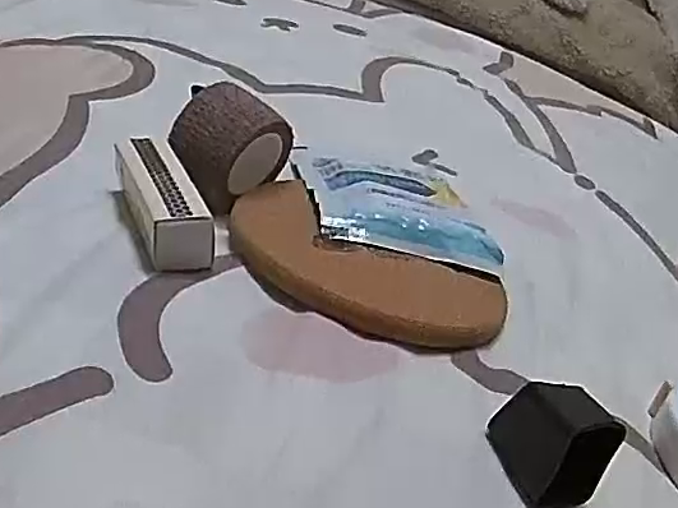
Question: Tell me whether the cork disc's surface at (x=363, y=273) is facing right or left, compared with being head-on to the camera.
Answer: right

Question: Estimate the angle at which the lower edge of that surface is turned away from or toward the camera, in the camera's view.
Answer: 60° toward

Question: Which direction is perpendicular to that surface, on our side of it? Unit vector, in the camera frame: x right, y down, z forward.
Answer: (0.23, -0.85, -0.47)

